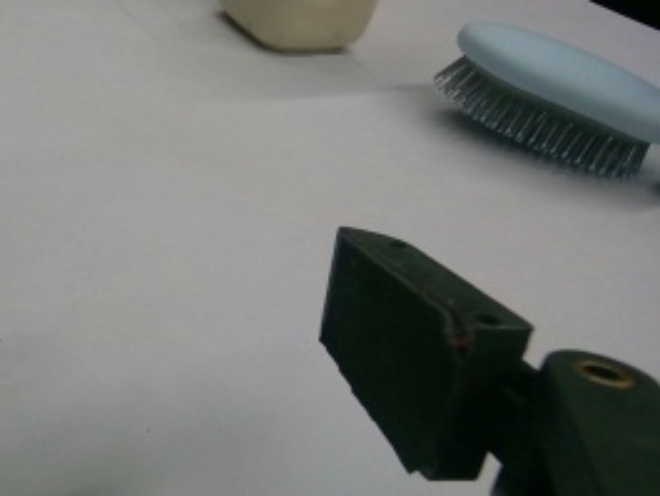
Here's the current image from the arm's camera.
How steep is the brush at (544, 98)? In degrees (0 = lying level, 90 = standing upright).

5 deg

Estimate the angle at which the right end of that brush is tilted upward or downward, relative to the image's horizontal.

28 deg down

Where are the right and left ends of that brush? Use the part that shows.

(654, 155) and (448, 47)

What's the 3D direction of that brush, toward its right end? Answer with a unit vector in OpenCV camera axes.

(0.79, 0.61, -0.12)

